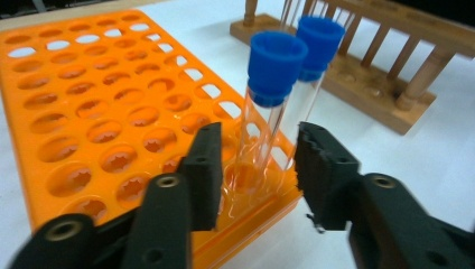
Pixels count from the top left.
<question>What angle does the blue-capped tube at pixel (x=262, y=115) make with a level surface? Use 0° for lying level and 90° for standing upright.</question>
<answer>85 deg.</answer>
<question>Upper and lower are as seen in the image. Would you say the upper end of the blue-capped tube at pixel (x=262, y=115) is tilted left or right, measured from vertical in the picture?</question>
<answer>Right.</answer>
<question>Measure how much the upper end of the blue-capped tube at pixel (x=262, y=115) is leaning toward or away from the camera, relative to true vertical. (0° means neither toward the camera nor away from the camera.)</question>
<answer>Toward the camera by 5 deg.</answer>
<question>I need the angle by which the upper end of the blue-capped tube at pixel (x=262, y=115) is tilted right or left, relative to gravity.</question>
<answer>Right by 2 deg.</answer>
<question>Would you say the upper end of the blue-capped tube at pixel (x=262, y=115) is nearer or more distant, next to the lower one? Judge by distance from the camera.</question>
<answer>Nearer.</answer>
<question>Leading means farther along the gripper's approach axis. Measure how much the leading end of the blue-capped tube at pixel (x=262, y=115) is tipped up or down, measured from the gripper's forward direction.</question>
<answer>Down by 55 deg.</answer>
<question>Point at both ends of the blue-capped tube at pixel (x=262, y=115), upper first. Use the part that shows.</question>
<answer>(x=283, y=33) and (x=242, y=192)</answer>
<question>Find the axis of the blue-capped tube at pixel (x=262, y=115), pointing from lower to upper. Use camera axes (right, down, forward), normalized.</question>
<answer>[0.09, -0.61, -0.79]</answer>
